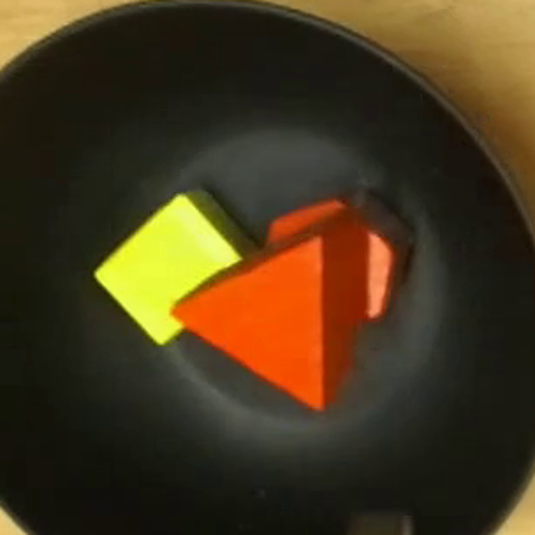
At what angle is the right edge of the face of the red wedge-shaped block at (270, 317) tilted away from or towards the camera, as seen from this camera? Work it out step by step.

Normal (right, down, forward): [-0.31, 0.17, -0.94]
Result: towards by 18 degrees

